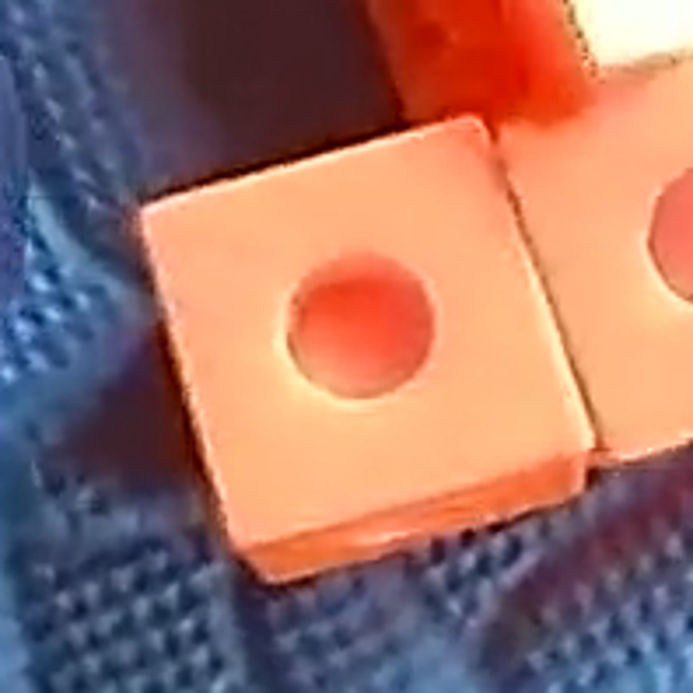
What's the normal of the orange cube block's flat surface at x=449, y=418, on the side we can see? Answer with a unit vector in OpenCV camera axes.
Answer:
x=-0.05, y=-0.20, z=-0.98
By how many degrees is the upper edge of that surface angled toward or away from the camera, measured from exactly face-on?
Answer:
9° away from the camera
